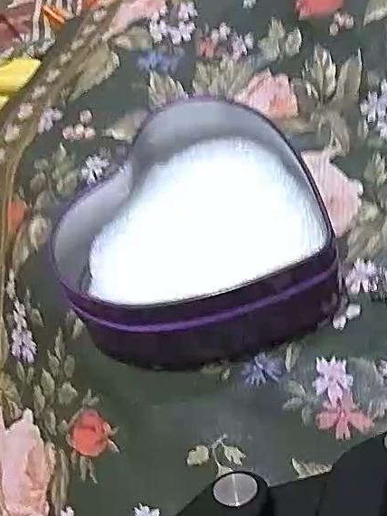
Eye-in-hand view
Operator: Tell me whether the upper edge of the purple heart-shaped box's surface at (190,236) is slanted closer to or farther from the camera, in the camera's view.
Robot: farther
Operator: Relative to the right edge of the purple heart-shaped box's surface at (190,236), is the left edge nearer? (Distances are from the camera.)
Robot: nope
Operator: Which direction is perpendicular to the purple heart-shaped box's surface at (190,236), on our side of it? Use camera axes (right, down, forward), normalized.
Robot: (-0.29, -0.57, -0.77)
